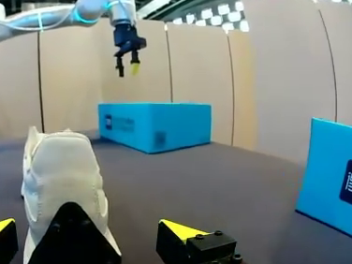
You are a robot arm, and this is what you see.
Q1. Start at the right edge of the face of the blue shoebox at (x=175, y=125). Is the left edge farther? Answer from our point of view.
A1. No.

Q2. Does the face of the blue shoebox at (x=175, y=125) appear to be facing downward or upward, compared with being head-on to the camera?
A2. Downward.

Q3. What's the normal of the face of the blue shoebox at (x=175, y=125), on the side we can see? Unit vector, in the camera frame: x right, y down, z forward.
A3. (0.71, 0.13, -0.69)

